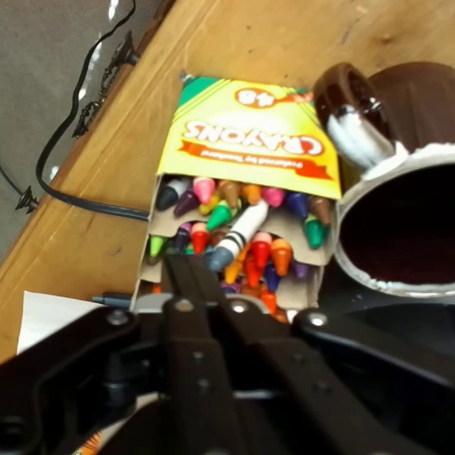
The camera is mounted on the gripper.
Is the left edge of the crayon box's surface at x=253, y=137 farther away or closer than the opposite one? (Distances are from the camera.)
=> Closer
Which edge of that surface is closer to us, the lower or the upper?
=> The lower edge
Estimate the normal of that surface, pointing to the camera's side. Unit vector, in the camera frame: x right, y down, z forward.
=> x=0.14, y=-0.69, z=-0.71
